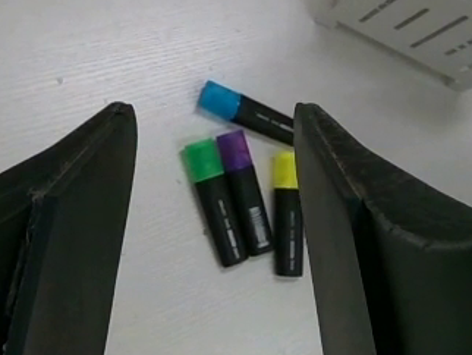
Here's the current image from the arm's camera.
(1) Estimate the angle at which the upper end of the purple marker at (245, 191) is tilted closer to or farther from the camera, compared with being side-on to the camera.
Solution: 2 degrees closer.
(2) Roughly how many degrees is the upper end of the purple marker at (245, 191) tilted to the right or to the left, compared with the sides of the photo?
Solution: 16 degrees left.
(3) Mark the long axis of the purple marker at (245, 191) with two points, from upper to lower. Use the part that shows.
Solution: (229, 133) and (263, 253)
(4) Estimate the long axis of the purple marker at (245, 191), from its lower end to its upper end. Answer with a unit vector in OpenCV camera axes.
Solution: [-0.27, -0.96, -0.01]
